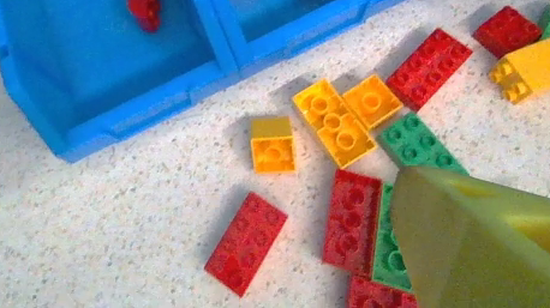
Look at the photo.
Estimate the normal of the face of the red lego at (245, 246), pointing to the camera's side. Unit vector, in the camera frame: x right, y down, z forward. x=0.04, y=-0.15, z=-0.99
